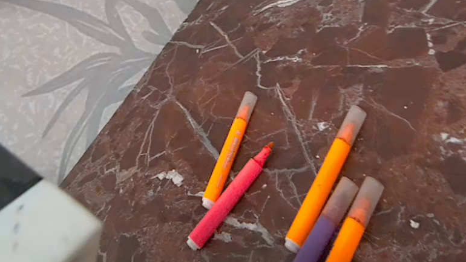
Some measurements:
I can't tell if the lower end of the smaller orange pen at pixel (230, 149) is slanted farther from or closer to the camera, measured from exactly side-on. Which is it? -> closer to the camera
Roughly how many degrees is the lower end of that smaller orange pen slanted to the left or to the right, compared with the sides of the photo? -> to the left by 22°
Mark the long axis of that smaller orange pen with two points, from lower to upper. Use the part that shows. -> (206, 208) and (252, 93)
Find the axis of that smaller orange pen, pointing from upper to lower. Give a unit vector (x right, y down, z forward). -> (-0.36, 0.81, -0.46)
